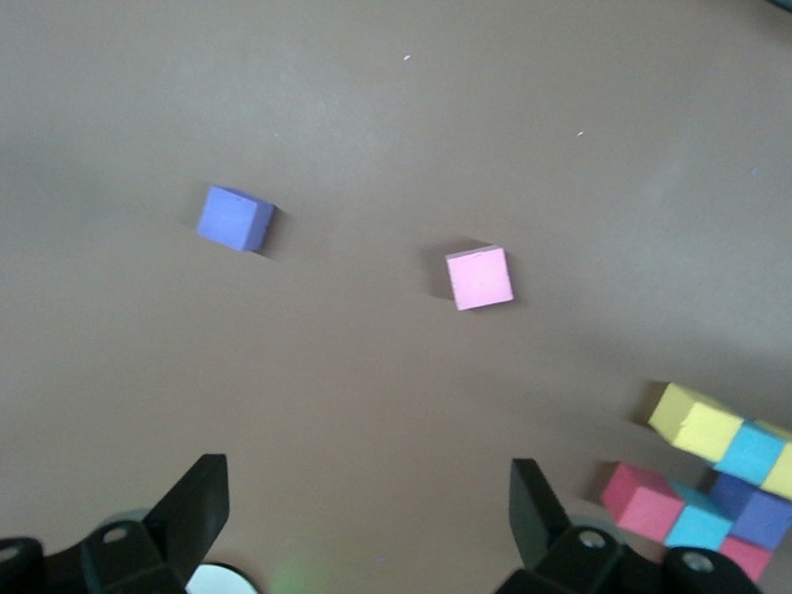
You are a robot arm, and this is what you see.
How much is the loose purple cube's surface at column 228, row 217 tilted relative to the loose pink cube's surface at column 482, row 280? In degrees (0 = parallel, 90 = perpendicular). 2°
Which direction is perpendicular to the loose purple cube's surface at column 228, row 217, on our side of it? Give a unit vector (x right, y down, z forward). (-0.07, 0.18, -0.98)
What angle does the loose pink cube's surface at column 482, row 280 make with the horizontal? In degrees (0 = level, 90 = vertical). 1°
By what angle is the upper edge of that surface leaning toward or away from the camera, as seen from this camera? toward by 7°
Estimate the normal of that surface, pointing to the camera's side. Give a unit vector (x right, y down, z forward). (-0.09, 0.16, -0.98)
